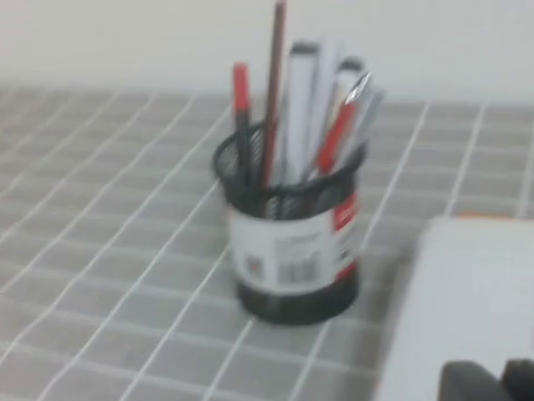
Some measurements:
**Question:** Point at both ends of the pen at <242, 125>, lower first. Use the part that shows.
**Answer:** <245, 185> and <239, 62>

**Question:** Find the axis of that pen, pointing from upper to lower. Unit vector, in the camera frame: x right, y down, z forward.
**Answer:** (0.05, 0.99, 0.11)

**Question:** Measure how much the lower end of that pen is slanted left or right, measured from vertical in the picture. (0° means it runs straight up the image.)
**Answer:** Right by 3 deg.

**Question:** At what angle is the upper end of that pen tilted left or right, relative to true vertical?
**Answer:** Right by 4 deg.

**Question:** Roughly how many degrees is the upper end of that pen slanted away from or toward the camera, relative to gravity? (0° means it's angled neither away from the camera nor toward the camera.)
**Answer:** Away from the camera by 23 deg.

